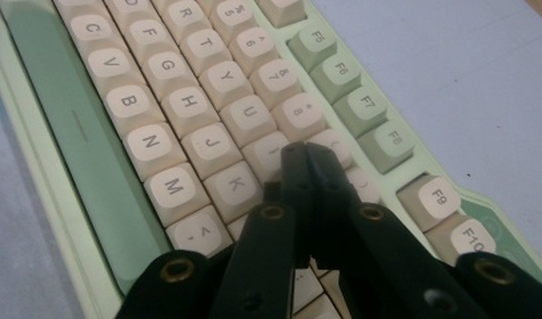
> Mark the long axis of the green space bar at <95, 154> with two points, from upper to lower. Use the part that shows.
<23, 2> and <153, 276>
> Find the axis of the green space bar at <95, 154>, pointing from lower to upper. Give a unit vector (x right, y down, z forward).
[-0.52, -0.82, 0.25]
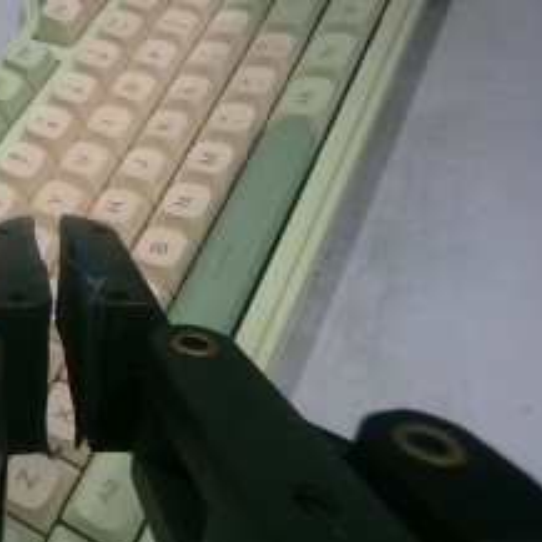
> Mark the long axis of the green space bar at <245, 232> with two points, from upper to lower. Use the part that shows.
<299, 121> and <196, 332>
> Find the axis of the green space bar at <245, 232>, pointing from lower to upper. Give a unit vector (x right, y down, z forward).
[0.31, -0.76, 0.57]
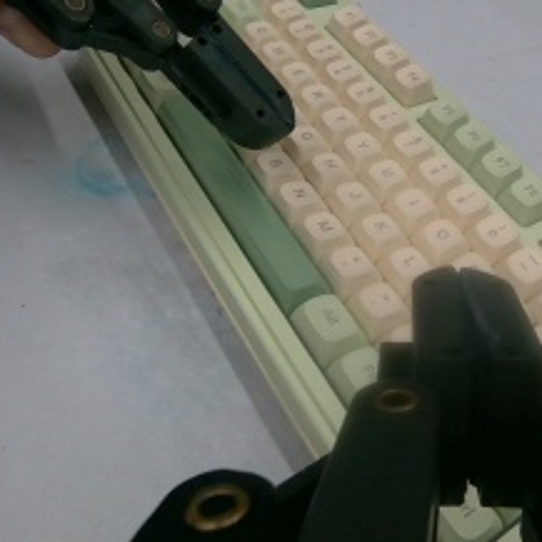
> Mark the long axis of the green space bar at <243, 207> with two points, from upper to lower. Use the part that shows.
<169, 98> and <309, 303>
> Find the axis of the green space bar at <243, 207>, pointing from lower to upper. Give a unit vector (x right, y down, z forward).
[-0.45, -0.69, 0.56]
